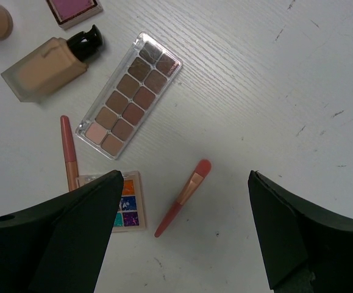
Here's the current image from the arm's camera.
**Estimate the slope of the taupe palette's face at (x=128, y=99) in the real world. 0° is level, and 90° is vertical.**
1°

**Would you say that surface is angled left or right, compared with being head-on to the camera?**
Left

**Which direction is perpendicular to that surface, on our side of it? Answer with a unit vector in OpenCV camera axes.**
[-0.09, 0.17, -0.98]

